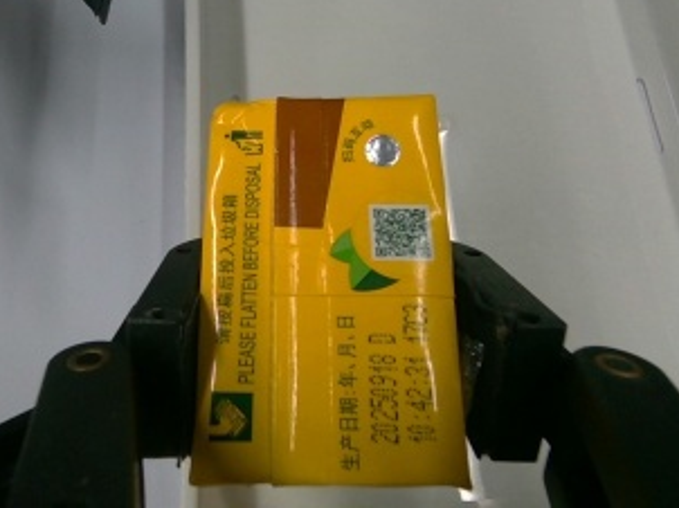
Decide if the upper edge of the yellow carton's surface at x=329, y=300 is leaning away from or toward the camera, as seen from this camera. away from the camera
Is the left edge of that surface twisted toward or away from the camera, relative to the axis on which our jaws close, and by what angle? 3° away from the camera
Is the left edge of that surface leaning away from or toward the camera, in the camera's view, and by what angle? 4° toward the camera
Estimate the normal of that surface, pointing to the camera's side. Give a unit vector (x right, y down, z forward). x=0.09, y=-0.24, z=-0.97
